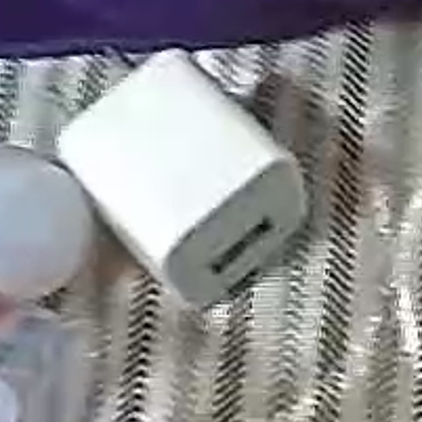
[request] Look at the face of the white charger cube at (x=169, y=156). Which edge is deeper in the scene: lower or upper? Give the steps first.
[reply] Normal (right, down, forward): x=-0.22, y=-0.36, z=-0.91
Result: the upper edge
